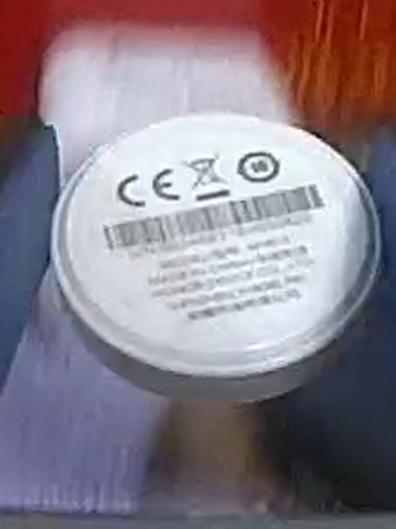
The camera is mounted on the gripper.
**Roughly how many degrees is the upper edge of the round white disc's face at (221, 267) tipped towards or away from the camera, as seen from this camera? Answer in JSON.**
{"direction": "away", "degrees": 31}

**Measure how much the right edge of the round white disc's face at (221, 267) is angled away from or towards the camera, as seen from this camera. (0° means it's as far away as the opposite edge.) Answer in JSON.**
{"direction": "towards", "degrees": 6}

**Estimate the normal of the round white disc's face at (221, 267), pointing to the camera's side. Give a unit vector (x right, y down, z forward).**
(-0.10, -0.51, -0.85)

